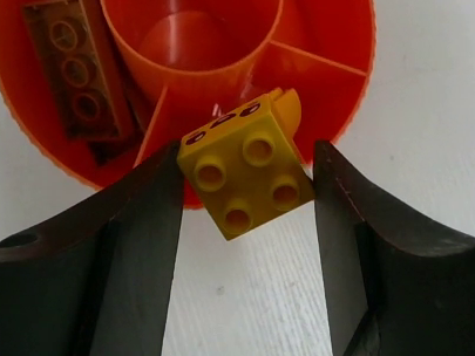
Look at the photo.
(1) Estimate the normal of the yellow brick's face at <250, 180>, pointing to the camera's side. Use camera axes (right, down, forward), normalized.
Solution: x=-0.03, y=0.38, z=-0.93
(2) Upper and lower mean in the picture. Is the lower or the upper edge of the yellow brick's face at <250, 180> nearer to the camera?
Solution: upper
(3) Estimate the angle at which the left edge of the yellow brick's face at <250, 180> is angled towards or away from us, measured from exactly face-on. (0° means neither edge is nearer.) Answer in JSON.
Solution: {"direction": "none", "degrees": 0}
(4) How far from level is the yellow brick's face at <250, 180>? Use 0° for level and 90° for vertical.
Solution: 26°
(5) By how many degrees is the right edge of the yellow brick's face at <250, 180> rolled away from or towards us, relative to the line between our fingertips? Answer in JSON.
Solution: {"direction": "away", "degrees": 2}
